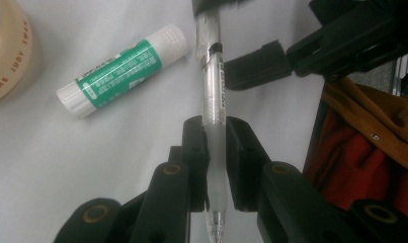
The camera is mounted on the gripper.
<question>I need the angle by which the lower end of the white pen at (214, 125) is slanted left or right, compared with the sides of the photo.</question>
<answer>2 degrees right.</answer>
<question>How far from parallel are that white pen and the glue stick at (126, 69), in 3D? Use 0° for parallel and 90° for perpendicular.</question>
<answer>54 degrees.</answer>
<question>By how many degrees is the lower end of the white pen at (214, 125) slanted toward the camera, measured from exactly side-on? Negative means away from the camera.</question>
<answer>8</answer>
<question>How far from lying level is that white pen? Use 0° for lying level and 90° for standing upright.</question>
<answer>2 degrees.</answer>
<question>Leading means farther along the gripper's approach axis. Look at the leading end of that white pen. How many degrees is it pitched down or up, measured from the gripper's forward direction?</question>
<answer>65 degrees up.</answer>
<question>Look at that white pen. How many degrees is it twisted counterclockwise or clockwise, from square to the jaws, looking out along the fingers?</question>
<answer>2 degrees counterclockwise.</answer>
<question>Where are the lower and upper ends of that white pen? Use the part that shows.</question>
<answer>(218, 242) and (210, 9)</answer>
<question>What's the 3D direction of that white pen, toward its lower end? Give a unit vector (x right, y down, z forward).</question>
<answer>(0.03, 0.99, -0.13)</answer>
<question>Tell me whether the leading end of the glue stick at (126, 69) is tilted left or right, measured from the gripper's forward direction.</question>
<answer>Right.</answer>
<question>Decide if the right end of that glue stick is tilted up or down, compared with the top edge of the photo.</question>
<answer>Up.</answer>
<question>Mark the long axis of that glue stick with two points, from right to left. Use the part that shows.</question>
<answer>(183, 34) and (66, 108)</answer>
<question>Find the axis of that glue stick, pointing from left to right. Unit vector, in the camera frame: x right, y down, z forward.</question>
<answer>(0.77, -0.59, 0.26)</answer>
